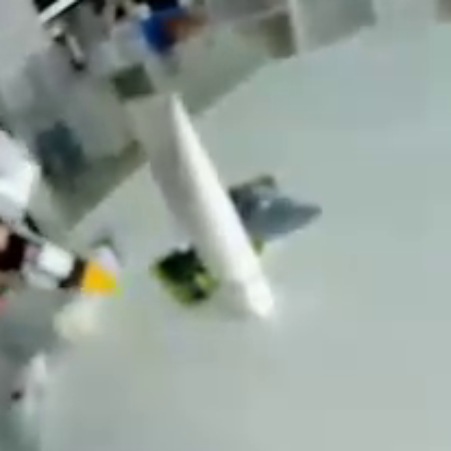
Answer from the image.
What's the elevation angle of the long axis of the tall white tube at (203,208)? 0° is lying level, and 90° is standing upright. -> 87 degrees
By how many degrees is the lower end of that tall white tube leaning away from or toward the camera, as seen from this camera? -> away by 23 degrees
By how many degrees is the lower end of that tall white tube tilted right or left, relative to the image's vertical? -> right by 29 degrees
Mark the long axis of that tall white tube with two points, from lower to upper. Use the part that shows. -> (264,318) and (143,97)
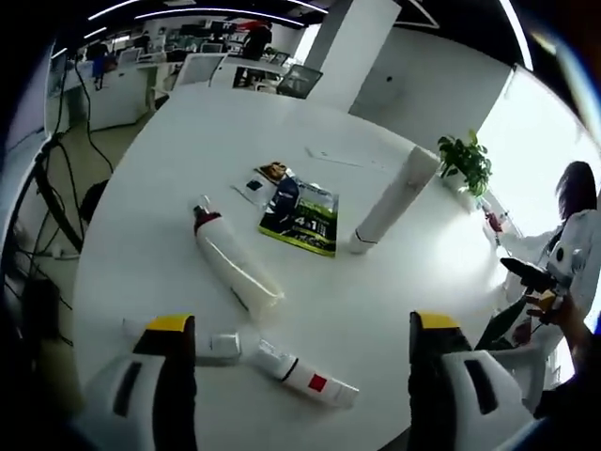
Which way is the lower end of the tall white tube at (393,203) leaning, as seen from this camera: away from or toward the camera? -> away
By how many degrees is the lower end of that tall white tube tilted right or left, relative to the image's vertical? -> left by 38 degrees
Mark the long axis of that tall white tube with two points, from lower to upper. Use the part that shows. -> (352,252) and (431,152)
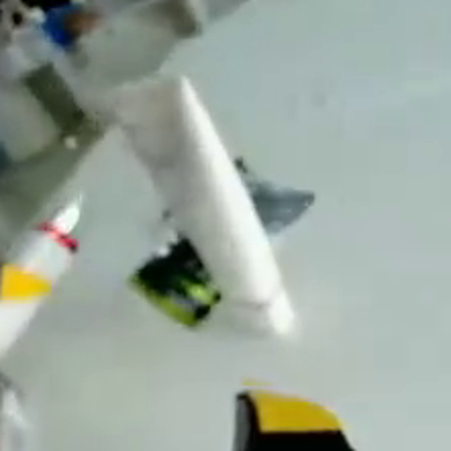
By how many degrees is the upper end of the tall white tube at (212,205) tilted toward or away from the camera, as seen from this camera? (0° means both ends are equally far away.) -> toward by 34 degrees
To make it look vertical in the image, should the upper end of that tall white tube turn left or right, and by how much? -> turn it right by 28 degrees
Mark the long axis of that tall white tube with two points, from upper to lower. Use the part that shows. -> (136,77) and (275,338)
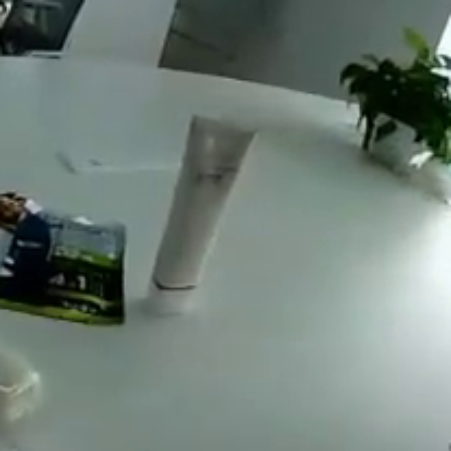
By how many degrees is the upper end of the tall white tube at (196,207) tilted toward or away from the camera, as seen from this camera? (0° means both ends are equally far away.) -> toward by 27 degrees
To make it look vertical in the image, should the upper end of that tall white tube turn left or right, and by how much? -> turn it left by 17 degrees
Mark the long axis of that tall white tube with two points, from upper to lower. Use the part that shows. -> (224,120) and (169,294)
